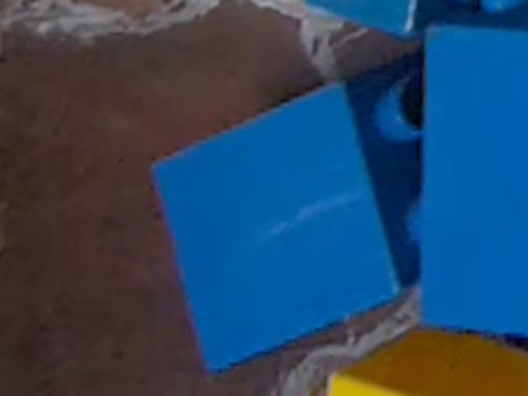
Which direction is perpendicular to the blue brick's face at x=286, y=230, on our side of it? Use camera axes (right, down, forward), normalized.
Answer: x=-0.76, y=0.27, z=-0.59
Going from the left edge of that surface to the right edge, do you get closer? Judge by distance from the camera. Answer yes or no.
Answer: yes
